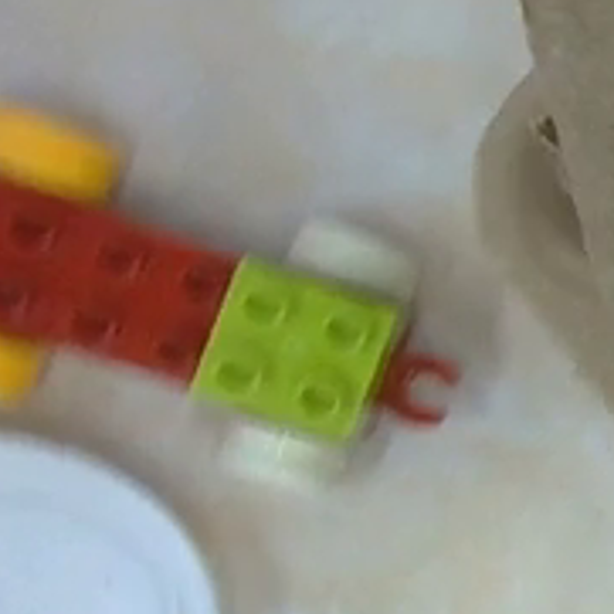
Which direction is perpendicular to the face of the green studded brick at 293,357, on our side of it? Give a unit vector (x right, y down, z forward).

x=-0.15, y=-0.02, z=-0.99

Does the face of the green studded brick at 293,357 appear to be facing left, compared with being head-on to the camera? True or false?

true

